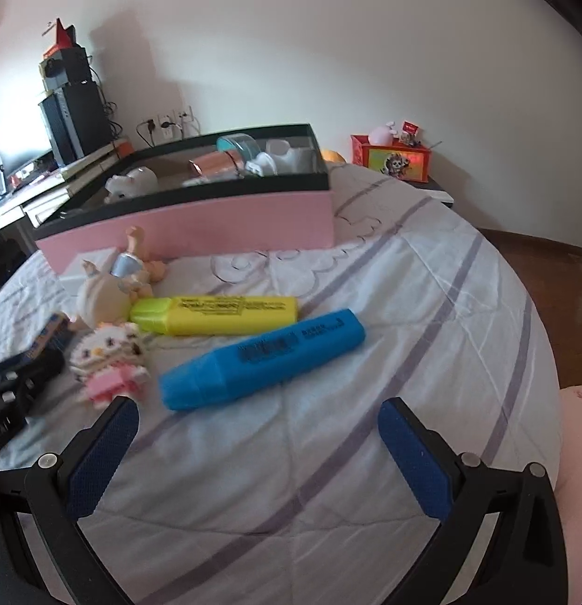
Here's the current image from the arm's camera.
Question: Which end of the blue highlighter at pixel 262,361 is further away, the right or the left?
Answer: The right end.

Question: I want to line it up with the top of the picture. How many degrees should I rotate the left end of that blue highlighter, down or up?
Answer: Turn it up by 21°.

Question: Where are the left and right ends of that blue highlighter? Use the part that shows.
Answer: 161,397 and 361,322

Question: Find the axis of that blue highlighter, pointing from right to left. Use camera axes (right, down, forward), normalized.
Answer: x=-0.90, y=0.32, z=-0.29

